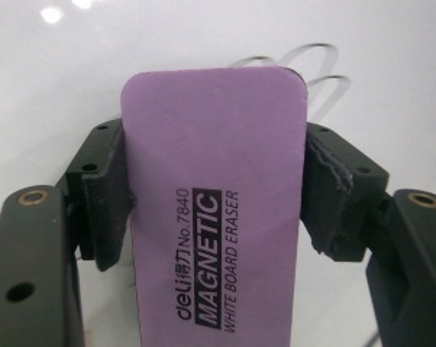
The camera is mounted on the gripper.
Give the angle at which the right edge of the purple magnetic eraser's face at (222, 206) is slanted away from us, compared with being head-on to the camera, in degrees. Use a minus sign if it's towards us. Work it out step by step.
Normal (right, down, forward): [-0.10, 0.22, -0.97]
Result: -5
